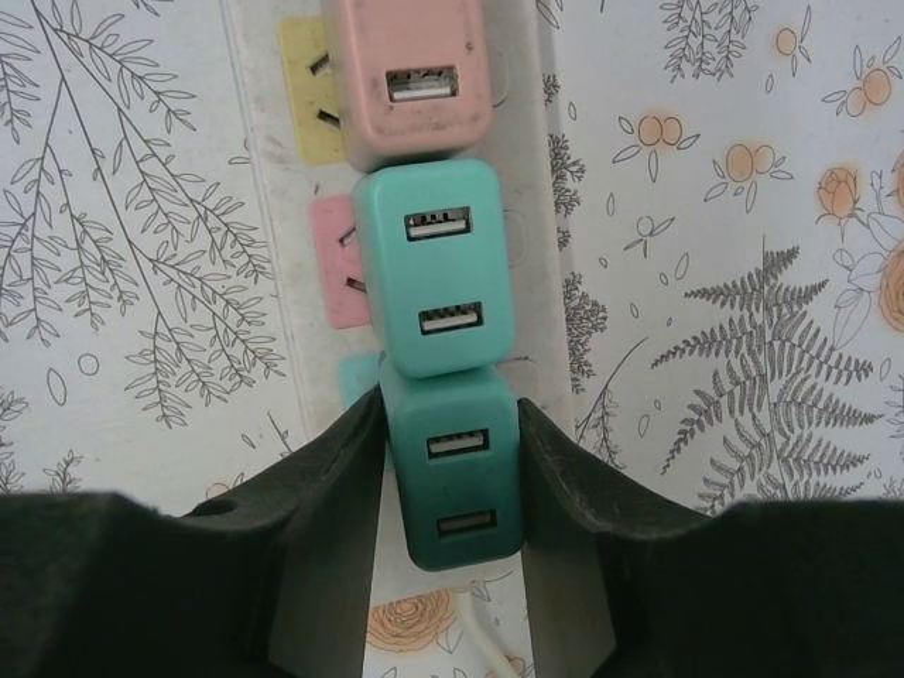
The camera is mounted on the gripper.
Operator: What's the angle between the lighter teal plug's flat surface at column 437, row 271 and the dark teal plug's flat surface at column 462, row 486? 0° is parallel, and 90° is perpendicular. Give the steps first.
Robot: Normal (right, down, forward): [0.16, 0.23, -0.96]
Other normal: [0.14, 0.19, -0.97]
Result: 2°.
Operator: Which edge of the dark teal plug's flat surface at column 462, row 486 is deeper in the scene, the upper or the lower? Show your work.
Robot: Normal (right, down, forward): [0.14, 0.19, -0.97]
Result: The lower edge.
